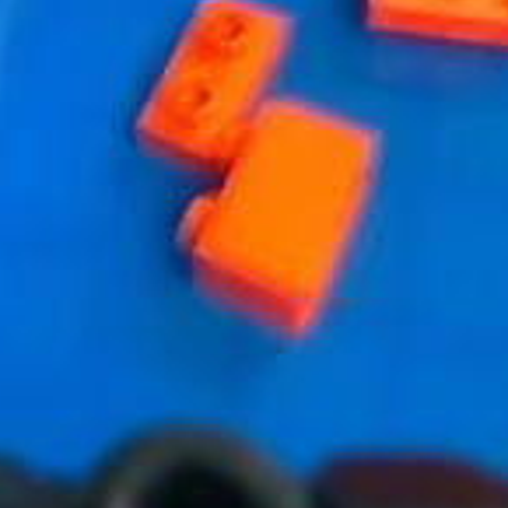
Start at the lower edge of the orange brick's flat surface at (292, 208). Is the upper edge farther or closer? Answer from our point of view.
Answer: Farther.
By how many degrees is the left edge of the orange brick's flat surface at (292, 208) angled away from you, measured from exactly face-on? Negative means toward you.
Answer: 0
